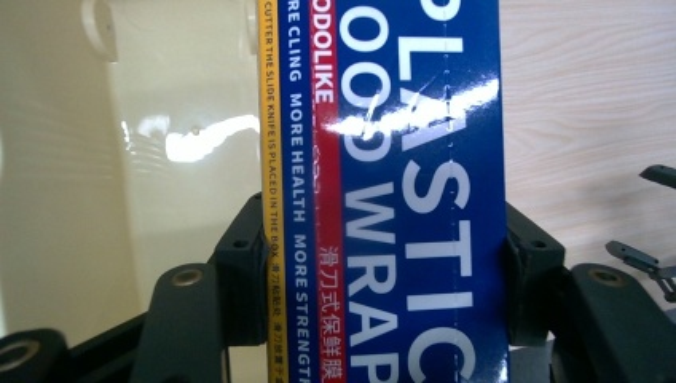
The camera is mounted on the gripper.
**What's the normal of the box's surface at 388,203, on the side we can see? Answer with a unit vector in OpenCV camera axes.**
[0.05, -0.01, -1.00]

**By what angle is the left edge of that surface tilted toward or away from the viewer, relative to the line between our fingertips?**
3 degrees toward

